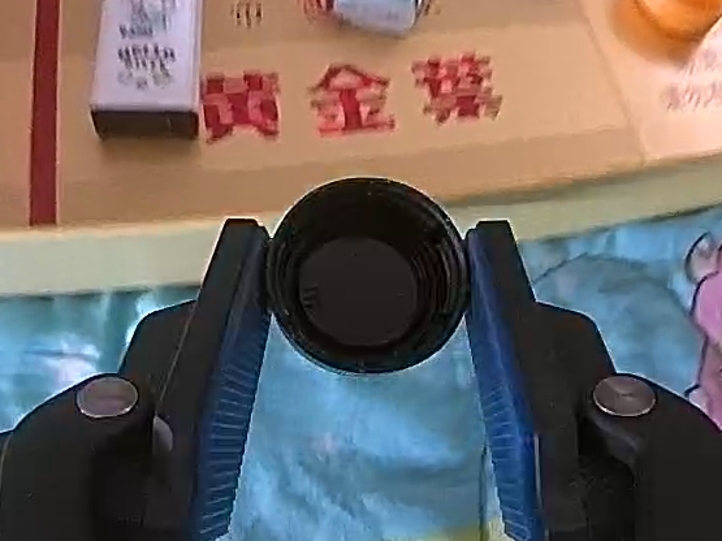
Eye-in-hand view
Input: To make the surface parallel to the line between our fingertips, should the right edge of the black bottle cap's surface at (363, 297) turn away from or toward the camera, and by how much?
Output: Turn it toward the camera by 6°
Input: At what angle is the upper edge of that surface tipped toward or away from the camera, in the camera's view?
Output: Toward by 6°
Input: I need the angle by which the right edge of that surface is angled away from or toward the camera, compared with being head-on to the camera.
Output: Away by 6°
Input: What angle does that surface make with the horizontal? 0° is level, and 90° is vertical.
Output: 27°
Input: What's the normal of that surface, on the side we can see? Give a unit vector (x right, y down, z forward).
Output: x=0.10, y=0.08, z=-0.99
